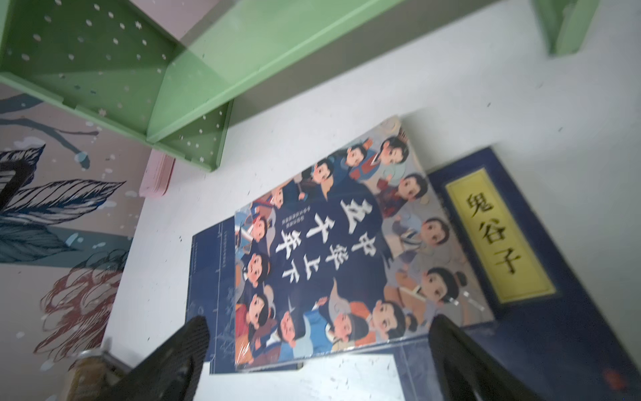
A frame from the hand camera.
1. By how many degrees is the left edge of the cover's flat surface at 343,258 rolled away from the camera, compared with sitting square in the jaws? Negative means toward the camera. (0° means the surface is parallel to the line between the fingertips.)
33
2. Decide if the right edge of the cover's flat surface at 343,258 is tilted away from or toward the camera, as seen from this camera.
Toward.
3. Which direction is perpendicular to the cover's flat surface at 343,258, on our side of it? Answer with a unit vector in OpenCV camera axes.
(-0.54, -0.31, -0.79)
